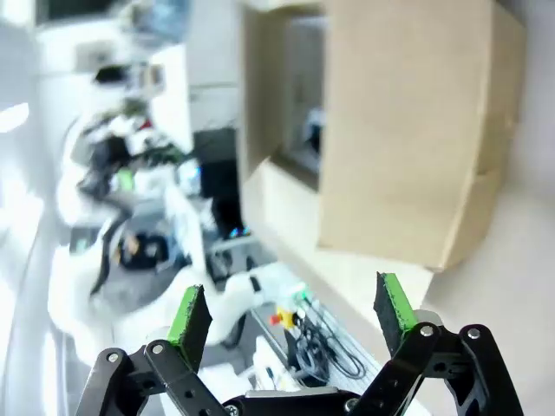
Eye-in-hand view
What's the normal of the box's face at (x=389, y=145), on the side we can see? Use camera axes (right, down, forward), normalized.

x=-0.40, y=0.32, z=-0.86

